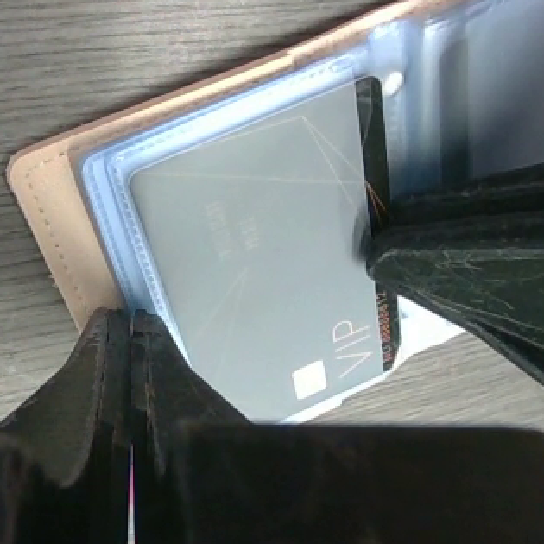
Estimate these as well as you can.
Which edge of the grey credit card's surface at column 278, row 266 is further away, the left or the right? Right.
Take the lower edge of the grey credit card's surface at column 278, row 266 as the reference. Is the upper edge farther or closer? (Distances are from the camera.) Closer.
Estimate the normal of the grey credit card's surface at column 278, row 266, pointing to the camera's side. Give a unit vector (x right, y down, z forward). x=0.47, y=0.48, z=-0.74
